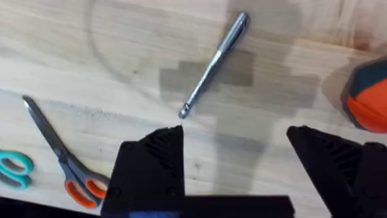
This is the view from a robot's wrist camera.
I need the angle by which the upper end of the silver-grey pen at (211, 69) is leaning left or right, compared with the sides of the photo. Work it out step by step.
Ends: upper (246, 13); lower (180, 117)
Result: right by 33 degrees
